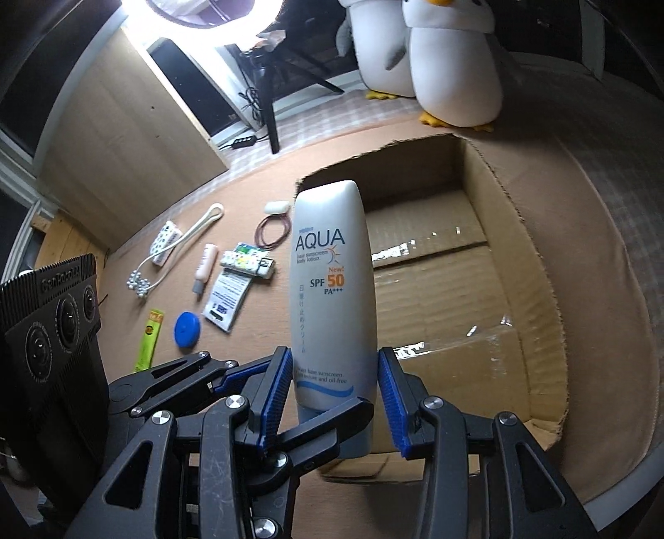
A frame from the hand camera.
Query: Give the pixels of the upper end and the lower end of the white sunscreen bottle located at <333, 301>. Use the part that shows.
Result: <327, 180> and <339, 422>
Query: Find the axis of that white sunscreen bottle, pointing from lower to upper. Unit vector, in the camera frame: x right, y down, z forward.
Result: [-0.05, -0.98, 0.19]
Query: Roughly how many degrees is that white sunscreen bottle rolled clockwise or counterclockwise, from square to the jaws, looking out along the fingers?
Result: 3° counterclockwise
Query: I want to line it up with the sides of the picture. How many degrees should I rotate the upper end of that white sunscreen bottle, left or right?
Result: turn it 3° right
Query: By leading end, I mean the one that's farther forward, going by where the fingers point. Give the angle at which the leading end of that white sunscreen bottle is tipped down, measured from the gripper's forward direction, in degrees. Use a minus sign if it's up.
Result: -68
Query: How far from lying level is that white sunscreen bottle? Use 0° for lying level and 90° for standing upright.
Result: 15°
